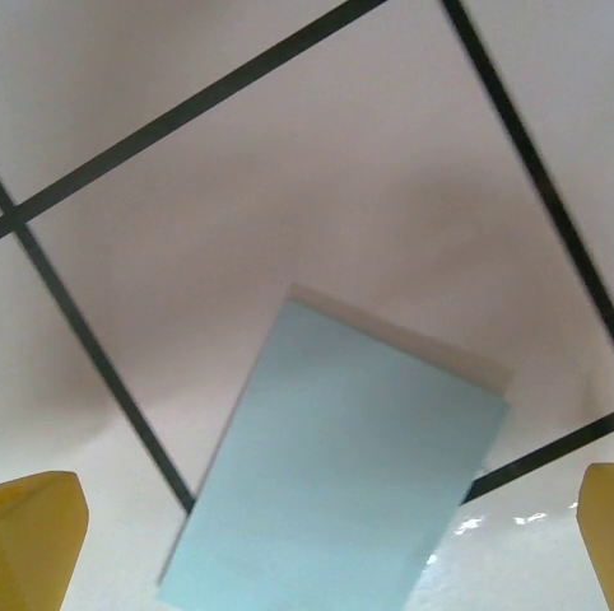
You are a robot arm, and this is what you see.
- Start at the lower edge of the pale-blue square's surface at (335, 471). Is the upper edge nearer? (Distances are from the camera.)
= yes
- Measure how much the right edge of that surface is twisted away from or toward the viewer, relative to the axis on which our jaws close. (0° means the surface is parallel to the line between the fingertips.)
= 3 degrees toward
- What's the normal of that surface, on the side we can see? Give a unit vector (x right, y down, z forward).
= x=-0.08, y=0.11, z=-0.99
